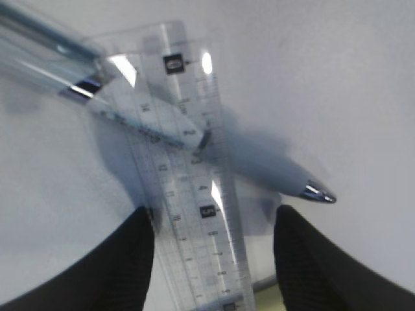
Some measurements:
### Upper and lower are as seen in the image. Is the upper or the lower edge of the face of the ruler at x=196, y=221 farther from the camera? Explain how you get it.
Normal (right, down, forward): x=-0.01, y=0.54, z=-0.84
Result: lower

